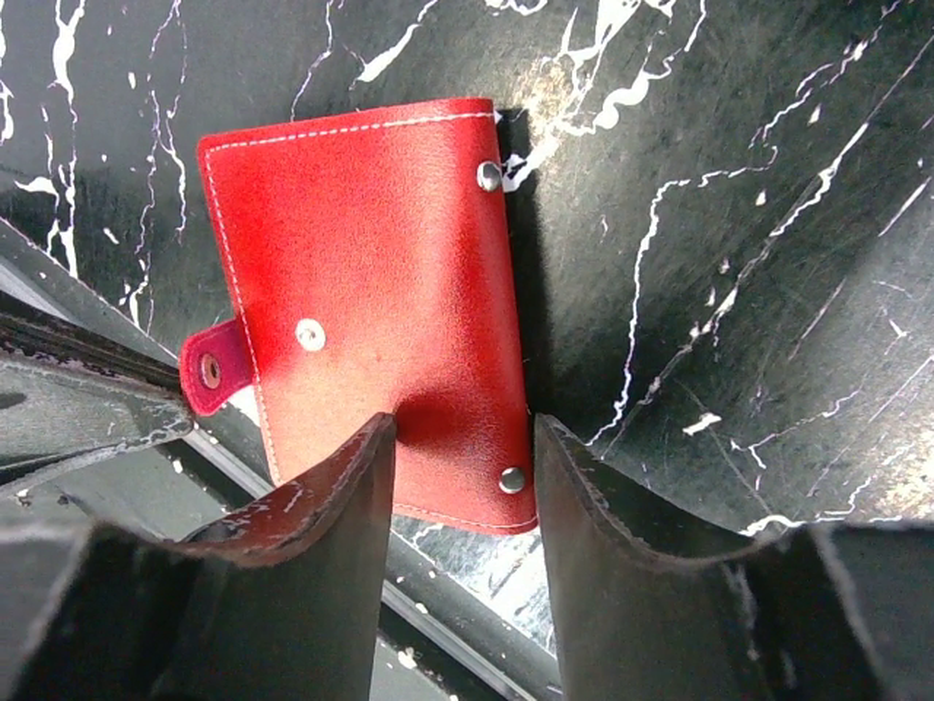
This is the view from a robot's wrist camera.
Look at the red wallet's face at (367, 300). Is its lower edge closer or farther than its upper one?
Farther.
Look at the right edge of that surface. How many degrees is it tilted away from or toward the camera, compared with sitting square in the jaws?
Toward by 19 deg.
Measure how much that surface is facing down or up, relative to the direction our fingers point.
Up by 28 deg.
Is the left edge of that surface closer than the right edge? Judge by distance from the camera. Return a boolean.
False
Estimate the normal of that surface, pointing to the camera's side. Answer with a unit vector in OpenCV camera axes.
x=-0.34, y=0.34, z=-0.88
